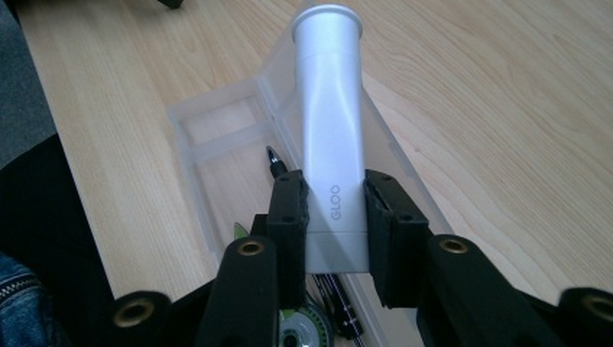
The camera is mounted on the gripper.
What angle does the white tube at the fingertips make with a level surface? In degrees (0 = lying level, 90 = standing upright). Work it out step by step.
Ends: upper 325,4; lower 340,272
Axis, lower to upper (right, down, forward): [-0.04, -0.98, 0.18]
Up: [0.00, -0.39, -0.92]
Result: 12°
